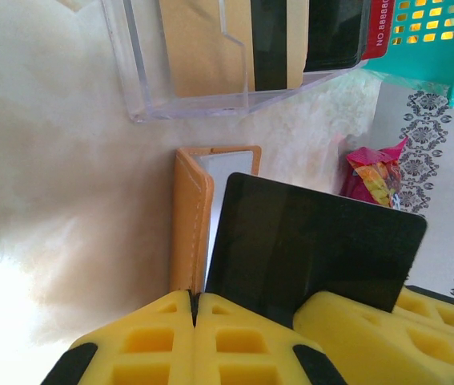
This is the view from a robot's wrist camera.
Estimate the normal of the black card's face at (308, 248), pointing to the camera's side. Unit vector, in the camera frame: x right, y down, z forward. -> [-0.23, 0.20, -0.95]
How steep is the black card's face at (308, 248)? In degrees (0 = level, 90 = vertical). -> 71 degrees
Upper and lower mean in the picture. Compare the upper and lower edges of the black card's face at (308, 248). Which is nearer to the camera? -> upper
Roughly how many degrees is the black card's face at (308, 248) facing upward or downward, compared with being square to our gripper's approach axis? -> 13 degrees up
